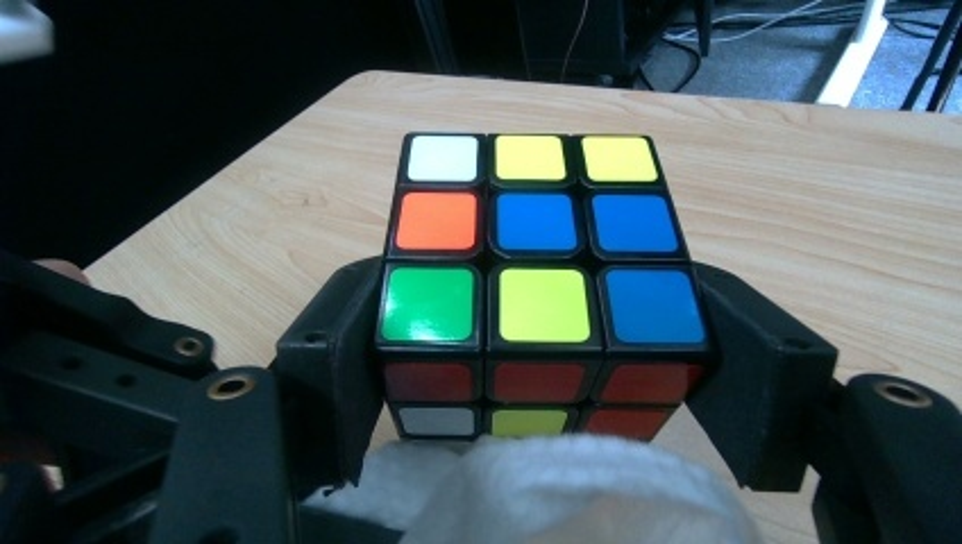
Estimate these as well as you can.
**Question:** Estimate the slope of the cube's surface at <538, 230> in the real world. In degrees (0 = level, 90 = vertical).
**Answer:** 15°.

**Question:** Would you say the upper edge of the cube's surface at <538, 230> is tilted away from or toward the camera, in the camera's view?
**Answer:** Away.

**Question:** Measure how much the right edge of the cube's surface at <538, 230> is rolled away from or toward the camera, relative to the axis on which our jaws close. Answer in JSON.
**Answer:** {"direction": "toward", "degrees": 1}

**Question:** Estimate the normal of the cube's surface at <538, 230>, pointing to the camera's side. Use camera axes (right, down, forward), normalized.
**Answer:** (-0.01, -0.60, -0.80)

